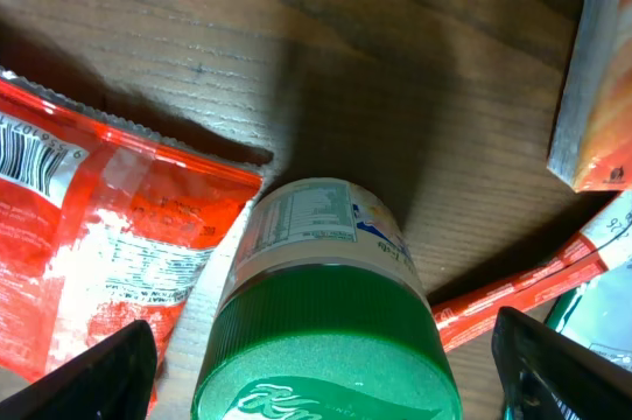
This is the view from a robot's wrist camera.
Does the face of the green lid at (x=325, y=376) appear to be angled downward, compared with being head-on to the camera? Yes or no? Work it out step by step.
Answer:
Normal (right, down, forward): x=-0.01, y=0.38, z=-0.93
Result: Yes
